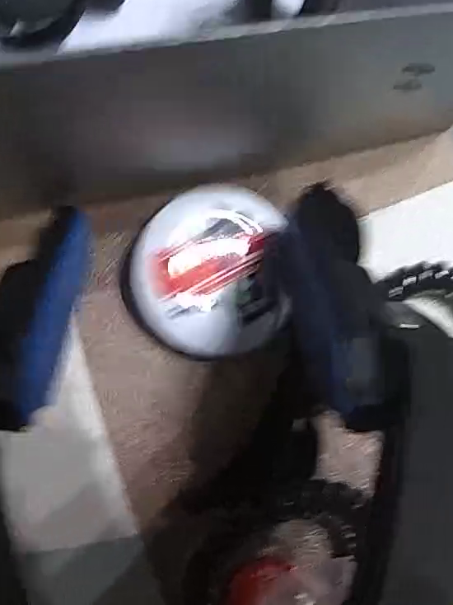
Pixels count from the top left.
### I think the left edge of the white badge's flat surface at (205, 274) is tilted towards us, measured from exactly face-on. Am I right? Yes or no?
yes

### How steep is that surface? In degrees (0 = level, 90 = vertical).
9 degrees

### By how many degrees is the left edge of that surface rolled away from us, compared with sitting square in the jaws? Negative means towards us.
-7

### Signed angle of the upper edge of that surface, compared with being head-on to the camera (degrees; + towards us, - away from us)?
-4

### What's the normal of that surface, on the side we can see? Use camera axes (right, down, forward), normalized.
[0.22, -0.01, -0.98]

